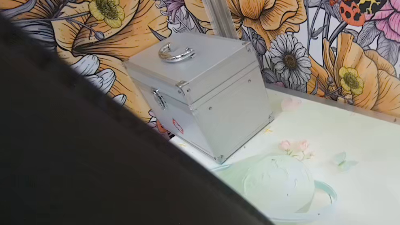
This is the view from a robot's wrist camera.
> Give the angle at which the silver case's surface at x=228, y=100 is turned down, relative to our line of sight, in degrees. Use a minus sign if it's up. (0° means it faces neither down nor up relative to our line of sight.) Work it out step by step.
Normal (right, down, forward): (0.48, 0.24, -0.84)
Result: 15
